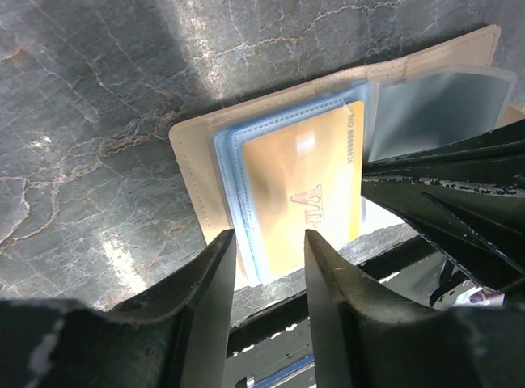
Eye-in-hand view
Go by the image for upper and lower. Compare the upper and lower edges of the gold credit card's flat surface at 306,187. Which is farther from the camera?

The lower edge

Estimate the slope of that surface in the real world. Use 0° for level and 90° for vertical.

2°

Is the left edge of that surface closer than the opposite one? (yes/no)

Yes

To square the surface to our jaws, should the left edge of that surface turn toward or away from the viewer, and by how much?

Turn it 23° away from the viewer

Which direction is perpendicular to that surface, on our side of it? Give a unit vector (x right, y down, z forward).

(0.37, 0.55, -0.75)

